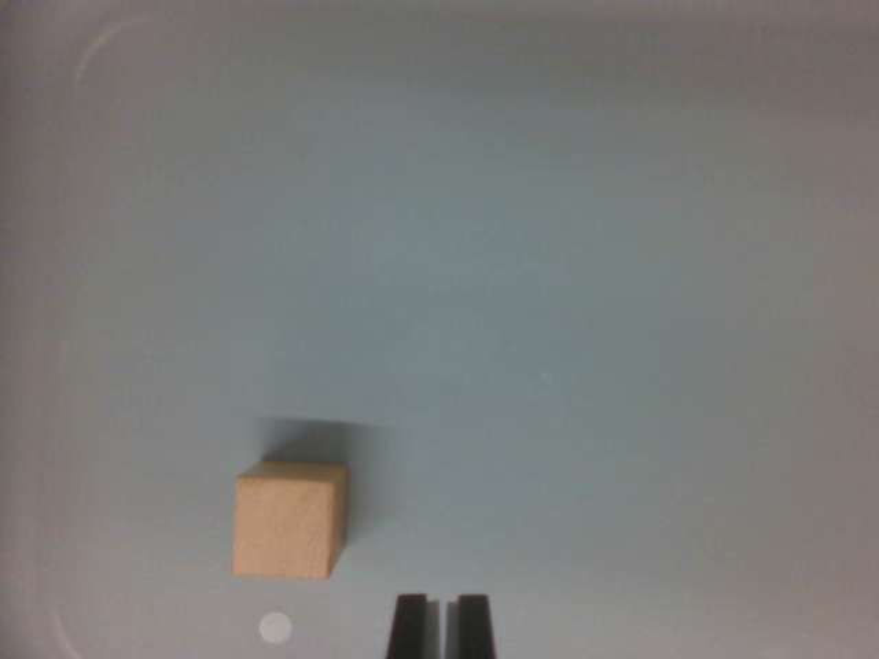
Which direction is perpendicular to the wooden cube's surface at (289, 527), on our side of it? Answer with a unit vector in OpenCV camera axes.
(-0.04, 0.02, -1.00)
